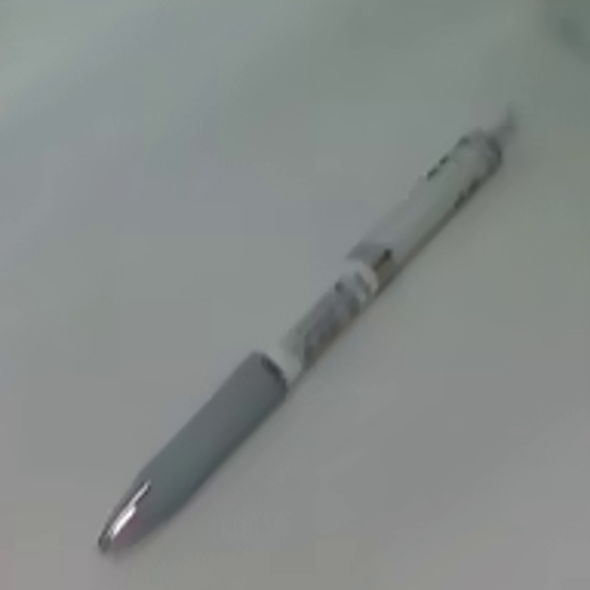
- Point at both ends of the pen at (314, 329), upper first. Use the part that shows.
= (512, 119) and (103, 552)
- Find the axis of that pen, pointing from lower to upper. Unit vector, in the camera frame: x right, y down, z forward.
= [0.66, -0.67, 0.33]
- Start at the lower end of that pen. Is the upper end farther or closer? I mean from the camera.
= Farther.
